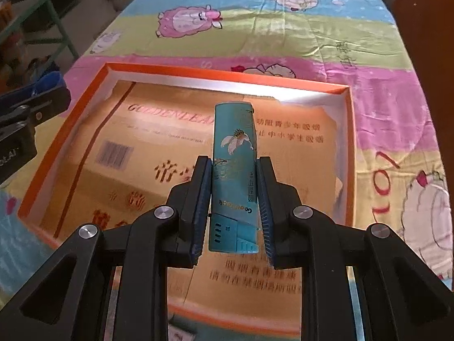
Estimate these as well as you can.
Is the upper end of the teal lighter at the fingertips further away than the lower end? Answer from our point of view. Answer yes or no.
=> yes
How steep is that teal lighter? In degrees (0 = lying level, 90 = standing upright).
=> 6 degrees
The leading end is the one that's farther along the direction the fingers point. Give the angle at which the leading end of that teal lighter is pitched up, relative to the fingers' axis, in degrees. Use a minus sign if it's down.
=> 39
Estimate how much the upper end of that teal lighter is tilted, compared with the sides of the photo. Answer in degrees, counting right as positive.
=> -1
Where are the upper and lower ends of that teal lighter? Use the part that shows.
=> (x=232, y=101) and (x=234, y=253)
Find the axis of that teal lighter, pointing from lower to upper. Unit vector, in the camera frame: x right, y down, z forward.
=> (0.00, -0.94, 0.34)
